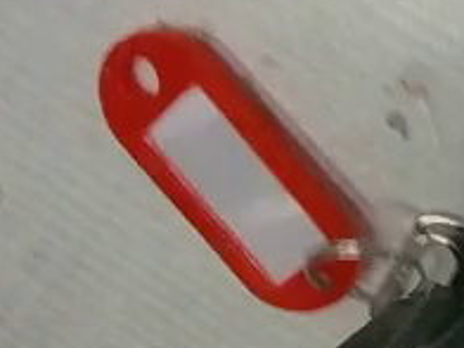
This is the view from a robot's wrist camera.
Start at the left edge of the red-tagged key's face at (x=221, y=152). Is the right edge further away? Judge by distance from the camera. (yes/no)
no

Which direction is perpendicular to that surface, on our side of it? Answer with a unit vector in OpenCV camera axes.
x=-0.45, y=0.38, z=-0.81

